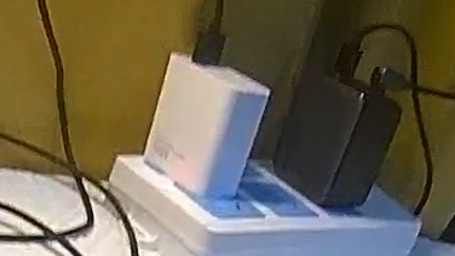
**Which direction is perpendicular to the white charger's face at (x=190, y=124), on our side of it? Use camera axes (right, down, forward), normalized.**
x=-0.64, y=-0.04, z=-0.77

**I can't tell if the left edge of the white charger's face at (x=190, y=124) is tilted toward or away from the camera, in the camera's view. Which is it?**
Away from the camera

